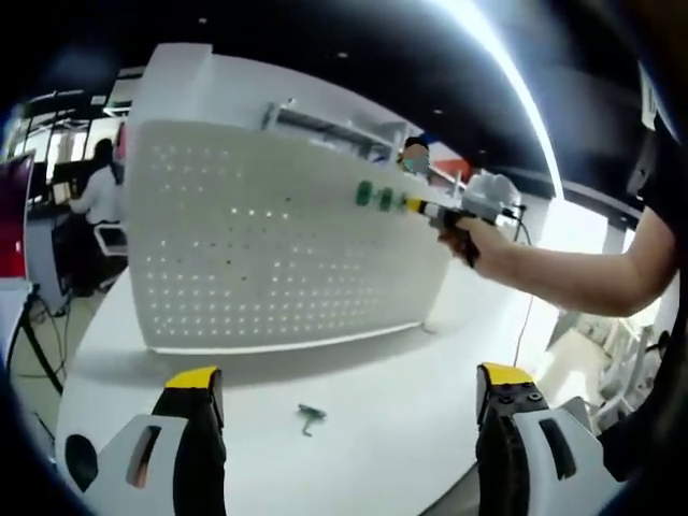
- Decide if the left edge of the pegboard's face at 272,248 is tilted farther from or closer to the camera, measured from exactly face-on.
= closer to the camera
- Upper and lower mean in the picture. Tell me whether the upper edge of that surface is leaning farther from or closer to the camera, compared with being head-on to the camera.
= closer to the camera
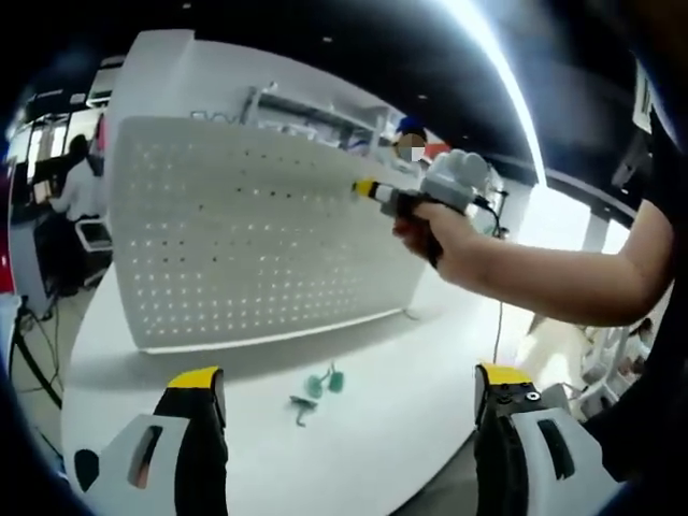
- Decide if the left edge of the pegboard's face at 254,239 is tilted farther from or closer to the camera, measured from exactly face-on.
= closer to the camera
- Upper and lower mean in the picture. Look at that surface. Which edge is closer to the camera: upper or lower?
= the upper edge
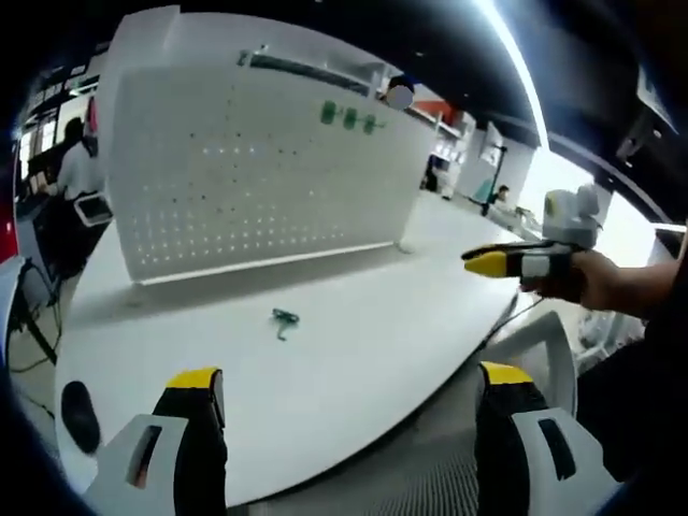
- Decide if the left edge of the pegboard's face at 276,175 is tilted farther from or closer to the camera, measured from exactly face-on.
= closer to the camera
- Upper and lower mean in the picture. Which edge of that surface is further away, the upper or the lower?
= the lower edge
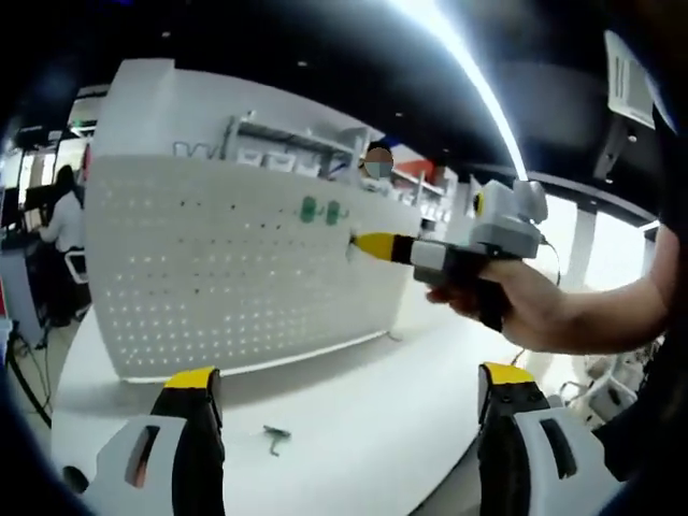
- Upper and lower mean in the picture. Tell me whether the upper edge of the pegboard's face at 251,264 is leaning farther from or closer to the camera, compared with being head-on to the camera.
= closer to the camera
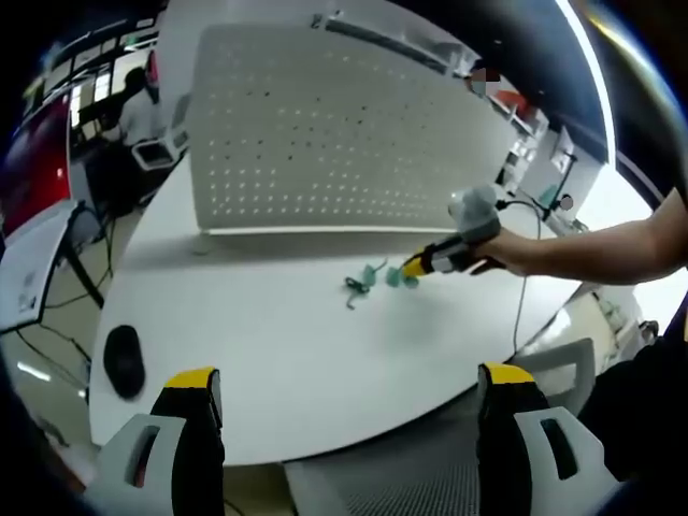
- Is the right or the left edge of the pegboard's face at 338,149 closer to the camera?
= the left edge
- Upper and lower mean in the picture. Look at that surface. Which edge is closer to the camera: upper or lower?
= the upper edge
